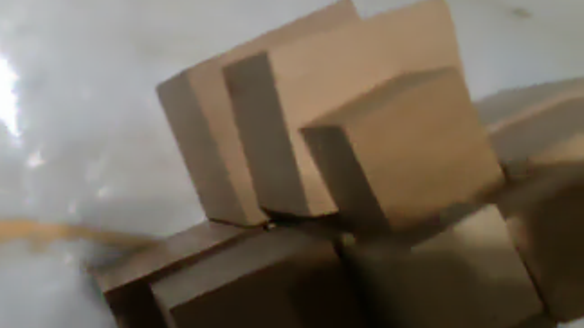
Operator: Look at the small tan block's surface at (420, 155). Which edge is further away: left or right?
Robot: Right
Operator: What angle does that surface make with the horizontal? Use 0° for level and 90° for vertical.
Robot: 1°
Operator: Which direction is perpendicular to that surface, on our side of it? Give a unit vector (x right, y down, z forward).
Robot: x=0.32, y=0.02, z=-0.95
